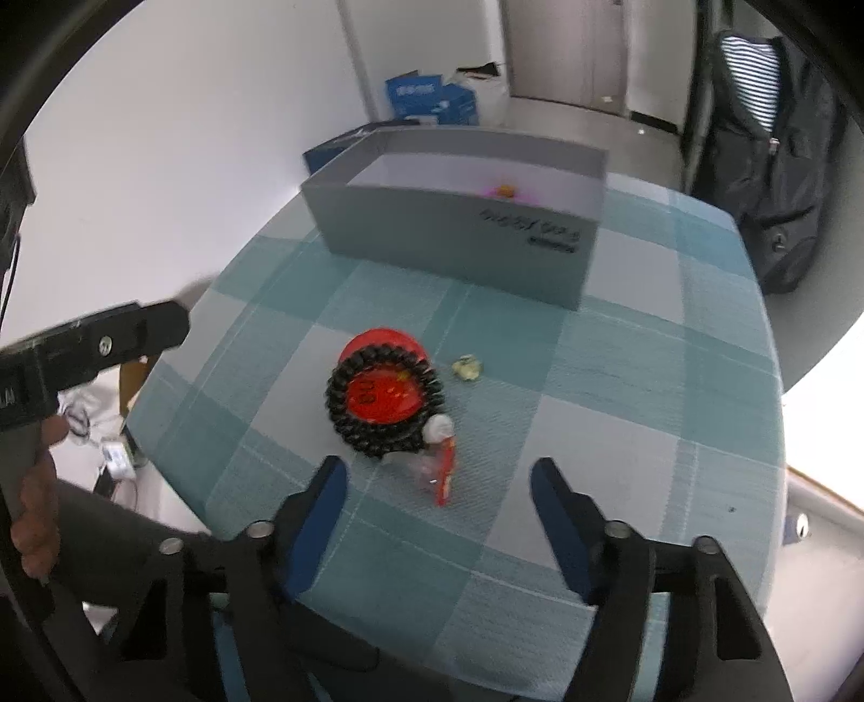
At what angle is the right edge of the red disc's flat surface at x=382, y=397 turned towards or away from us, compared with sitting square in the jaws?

Away by 12 degrees.

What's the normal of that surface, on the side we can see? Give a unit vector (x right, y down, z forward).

[0.19, -0.05, -0.98]

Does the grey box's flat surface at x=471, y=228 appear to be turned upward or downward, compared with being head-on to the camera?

Down.

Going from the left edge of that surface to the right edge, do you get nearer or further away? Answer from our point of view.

Nearer.

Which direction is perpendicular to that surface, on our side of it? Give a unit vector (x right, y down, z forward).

[-0.43, 0.79, -0.43]

